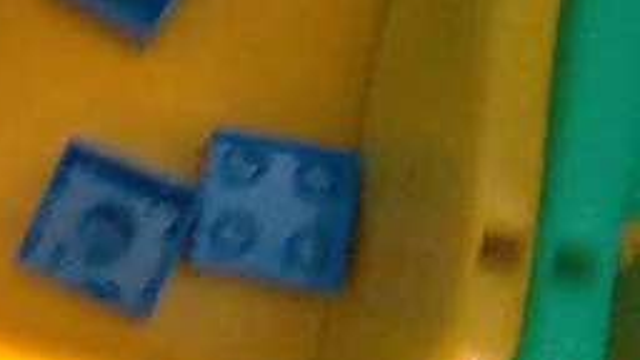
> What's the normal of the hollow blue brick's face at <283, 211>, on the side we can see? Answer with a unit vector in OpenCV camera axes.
(0.18, -0.13, -0.97)
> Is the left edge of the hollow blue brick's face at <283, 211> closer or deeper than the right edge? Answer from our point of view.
Closer.
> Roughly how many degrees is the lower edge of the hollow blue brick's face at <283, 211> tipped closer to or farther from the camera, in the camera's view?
Closer to the camera by 6°.
